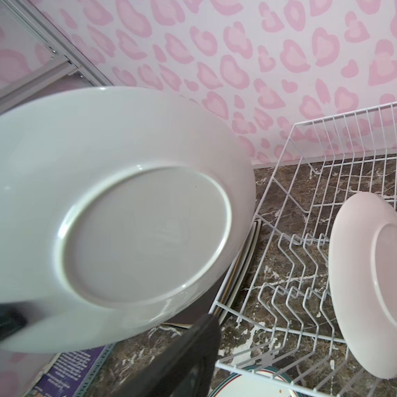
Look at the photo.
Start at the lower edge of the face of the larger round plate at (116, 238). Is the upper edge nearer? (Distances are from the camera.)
yes
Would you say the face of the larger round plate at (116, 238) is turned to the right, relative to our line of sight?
yes
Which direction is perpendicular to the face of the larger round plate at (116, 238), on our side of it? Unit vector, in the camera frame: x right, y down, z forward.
[0.34, 0.36, -0.87]
